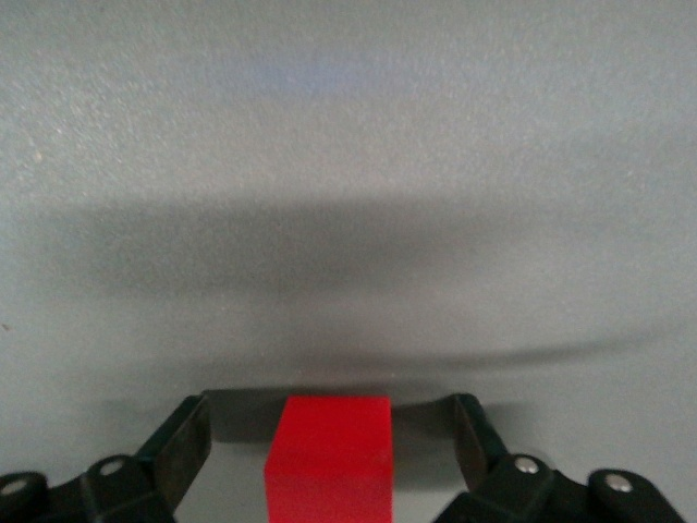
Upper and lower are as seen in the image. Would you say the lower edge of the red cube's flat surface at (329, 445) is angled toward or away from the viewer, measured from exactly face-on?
toward the viewer

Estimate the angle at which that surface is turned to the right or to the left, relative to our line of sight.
3° to the left

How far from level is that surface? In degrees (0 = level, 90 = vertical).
81°

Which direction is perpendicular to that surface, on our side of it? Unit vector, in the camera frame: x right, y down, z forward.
[-0.01, -0.92, -0.40]

